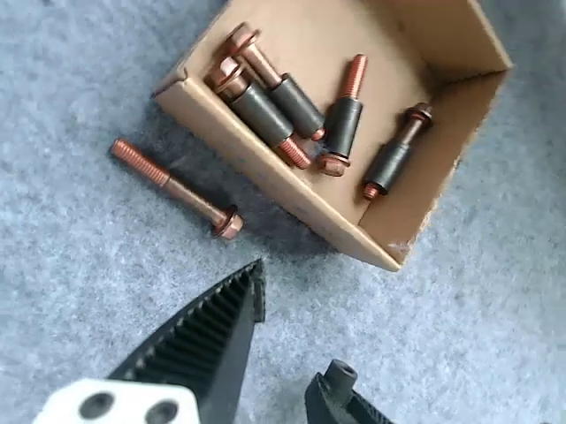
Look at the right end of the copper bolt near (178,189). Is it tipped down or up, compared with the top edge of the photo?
Down

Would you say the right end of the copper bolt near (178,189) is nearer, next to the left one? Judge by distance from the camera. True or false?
False

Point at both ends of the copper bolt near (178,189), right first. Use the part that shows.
(239,231) and (112,144)

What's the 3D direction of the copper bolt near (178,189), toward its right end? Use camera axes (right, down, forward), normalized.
[0.72, 0.54, 0.43]

